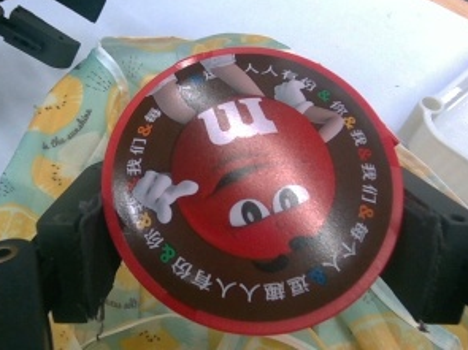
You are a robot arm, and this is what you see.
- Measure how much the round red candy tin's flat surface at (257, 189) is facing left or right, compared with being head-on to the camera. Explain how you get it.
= Normal (right, down, forward): [0.05, -0.26, -0.96]
Result: Right by 7°.
